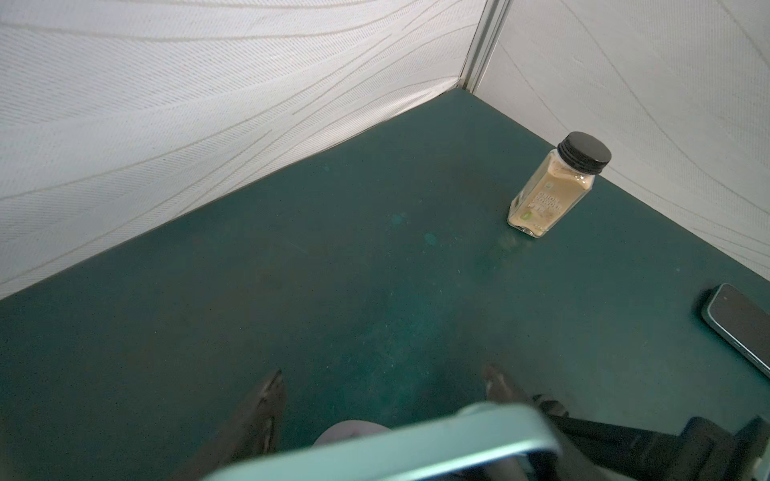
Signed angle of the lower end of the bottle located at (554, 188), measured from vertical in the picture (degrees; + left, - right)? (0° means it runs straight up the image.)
38

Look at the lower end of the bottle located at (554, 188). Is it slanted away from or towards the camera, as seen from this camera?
Away from the camera.

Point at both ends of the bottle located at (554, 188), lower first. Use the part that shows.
(520, 232) and (594, 137)

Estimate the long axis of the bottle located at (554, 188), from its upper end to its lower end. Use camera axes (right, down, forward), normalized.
x=-0.15, y=0.61, z=0.78

